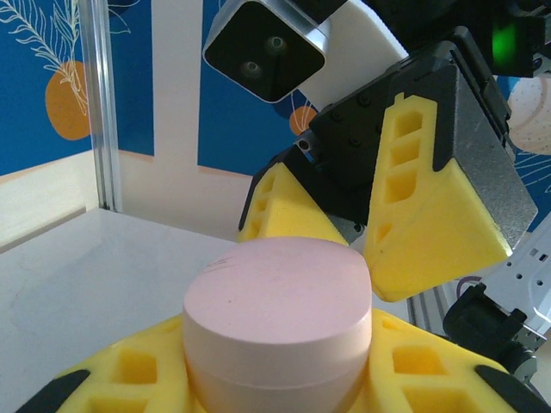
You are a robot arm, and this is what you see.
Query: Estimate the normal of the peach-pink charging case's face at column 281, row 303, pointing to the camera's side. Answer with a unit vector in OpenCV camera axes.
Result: (0.01, -0.96, -0.29)
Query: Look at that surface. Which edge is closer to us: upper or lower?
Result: the lower edge
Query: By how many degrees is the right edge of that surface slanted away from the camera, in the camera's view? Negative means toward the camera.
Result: 2
